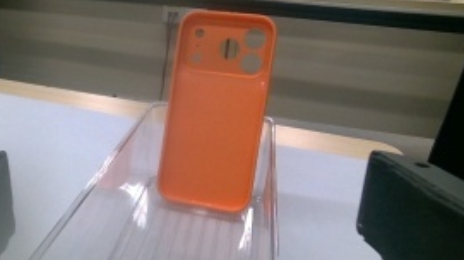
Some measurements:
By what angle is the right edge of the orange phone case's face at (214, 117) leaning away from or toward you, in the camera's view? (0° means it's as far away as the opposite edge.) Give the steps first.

Normal (right, down, forward): [-0.02, -0.03, -1.00]
Result: toward by 4 degrees

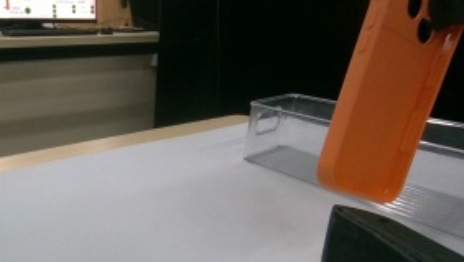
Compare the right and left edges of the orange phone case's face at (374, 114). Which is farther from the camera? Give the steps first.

Normal (right, down, forward): [0.55, 0.03, -0.84]
Result: right

